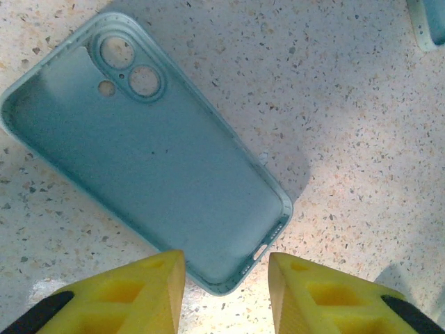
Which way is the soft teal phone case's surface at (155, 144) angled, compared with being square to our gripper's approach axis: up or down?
Up.

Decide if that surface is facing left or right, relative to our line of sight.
Right.

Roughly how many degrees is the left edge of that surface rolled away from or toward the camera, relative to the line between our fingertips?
24 degrees toward the camera.

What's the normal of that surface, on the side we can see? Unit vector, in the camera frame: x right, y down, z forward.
x=0.40, y=0.08, z=-0.92

